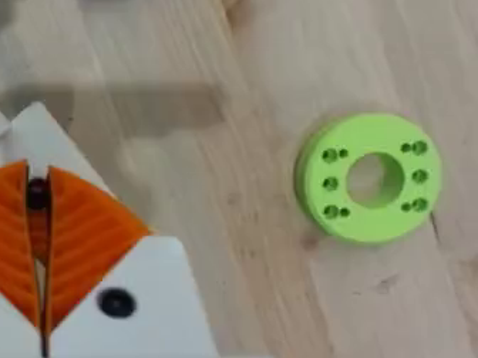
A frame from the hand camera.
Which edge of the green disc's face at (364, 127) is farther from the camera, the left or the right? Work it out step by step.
Normal (right, down, forward): (0.34, 0.13, -0.93)
Result: right

